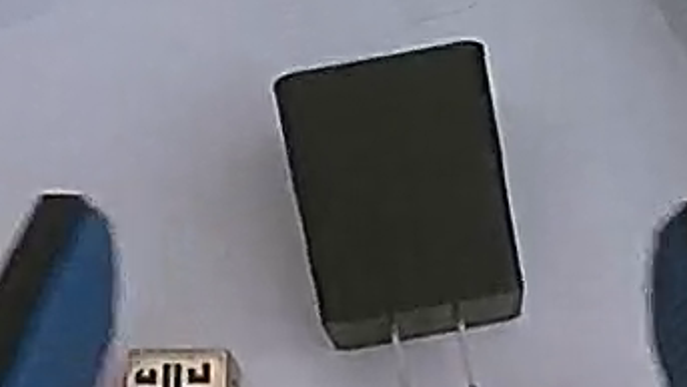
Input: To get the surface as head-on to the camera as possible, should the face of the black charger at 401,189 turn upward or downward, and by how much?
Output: turn it 16 degrees down
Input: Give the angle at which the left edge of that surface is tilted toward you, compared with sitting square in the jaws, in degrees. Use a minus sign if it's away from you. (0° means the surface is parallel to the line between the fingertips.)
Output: -3
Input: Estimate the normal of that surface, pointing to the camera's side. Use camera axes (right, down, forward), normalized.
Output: x=-0.08, y=-0.27, z=-0.96
